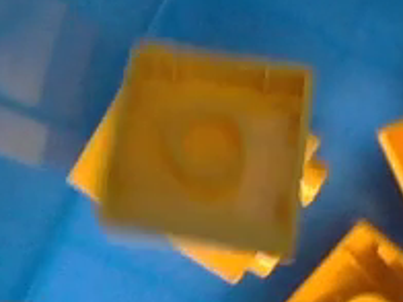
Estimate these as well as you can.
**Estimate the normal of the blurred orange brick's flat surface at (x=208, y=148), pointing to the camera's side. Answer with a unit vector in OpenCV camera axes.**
[-0.02, -0.09, -1.00]

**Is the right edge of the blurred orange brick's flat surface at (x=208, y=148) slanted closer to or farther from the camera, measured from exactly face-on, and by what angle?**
0°

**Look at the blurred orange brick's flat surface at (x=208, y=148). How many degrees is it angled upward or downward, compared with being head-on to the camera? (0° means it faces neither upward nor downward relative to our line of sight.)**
6° upward

